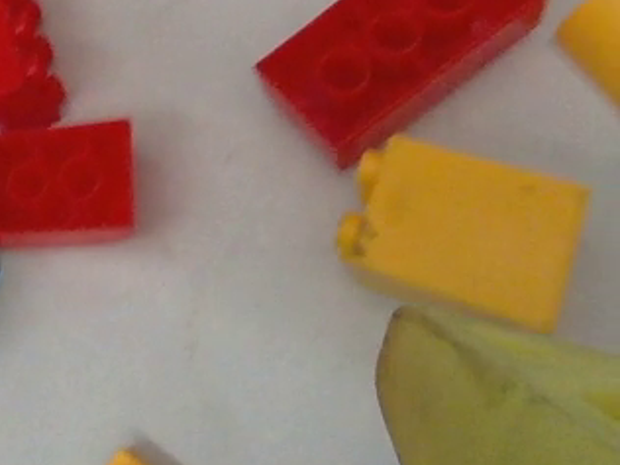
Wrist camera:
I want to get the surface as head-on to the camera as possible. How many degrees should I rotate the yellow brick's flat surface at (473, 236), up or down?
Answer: Turn it 12 degrees down
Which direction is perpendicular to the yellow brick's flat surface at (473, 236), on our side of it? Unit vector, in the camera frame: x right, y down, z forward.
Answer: (-0.09, -0.21, -0.97)
